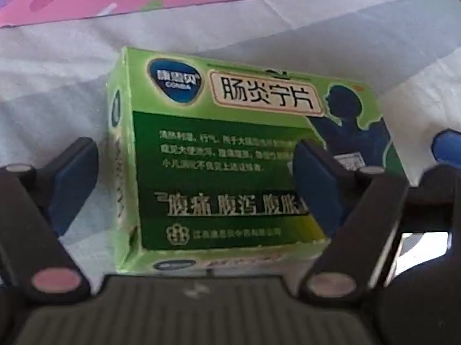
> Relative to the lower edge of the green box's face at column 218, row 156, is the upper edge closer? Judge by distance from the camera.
no
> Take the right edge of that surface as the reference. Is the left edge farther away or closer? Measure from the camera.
closer
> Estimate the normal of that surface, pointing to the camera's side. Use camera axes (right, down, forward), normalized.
(0.43, -0.42, -0.80)
